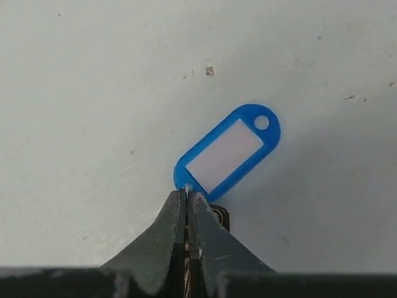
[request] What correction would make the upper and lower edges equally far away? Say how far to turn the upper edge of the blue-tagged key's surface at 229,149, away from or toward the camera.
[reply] Turn it toward the camera by 6°.
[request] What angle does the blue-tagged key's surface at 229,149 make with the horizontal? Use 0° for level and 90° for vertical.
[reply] 1°.
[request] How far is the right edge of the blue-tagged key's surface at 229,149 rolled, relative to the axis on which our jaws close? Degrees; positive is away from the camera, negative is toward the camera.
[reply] -8
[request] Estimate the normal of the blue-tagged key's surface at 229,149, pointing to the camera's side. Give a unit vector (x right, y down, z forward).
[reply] (-0.12, -0.11, -0.99)
